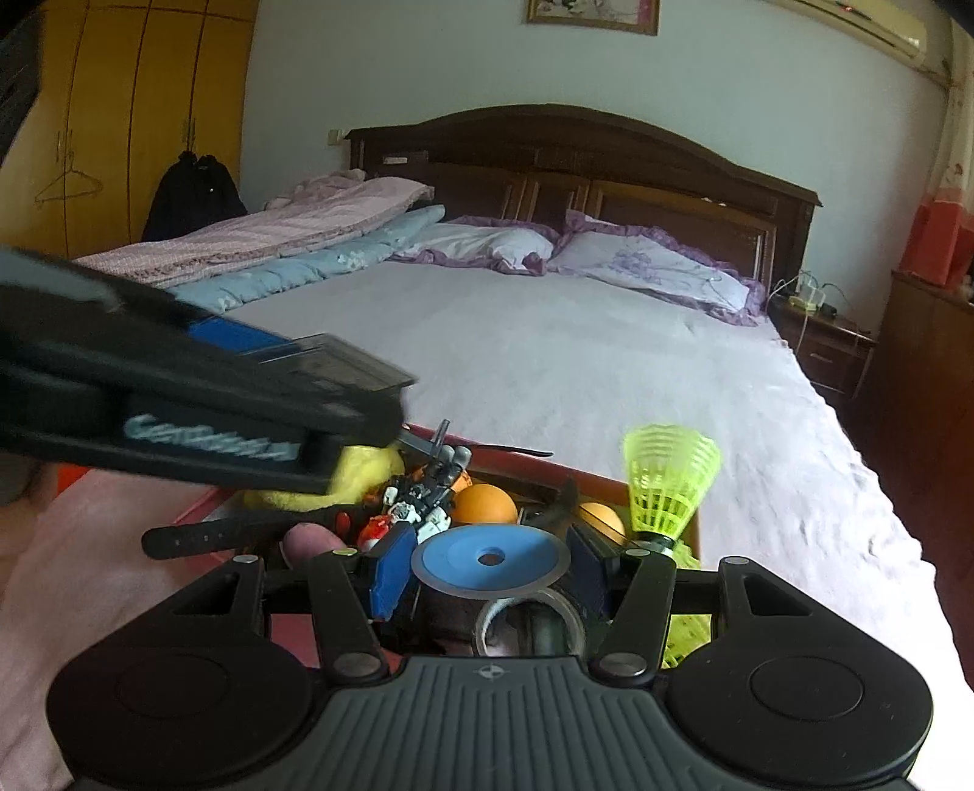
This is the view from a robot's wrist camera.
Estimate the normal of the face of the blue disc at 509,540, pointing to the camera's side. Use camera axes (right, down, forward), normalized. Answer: x=-0.01, y=-0.76, z=-0.65
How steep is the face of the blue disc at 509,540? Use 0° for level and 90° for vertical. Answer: 15°.
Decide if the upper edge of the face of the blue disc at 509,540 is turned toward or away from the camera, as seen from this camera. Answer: Away.
